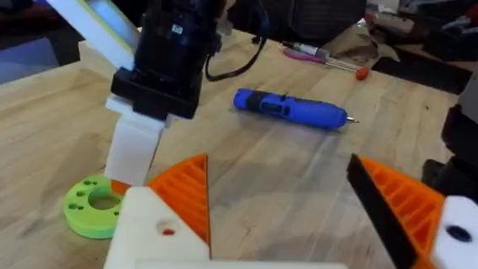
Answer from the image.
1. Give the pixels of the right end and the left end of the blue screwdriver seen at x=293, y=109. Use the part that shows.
x=357, y=123 and x=234, y=96
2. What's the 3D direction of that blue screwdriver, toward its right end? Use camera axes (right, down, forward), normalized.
(0.96, 0.24, -0.13)
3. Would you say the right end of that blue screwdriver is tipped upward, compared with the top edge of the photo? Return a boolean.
False
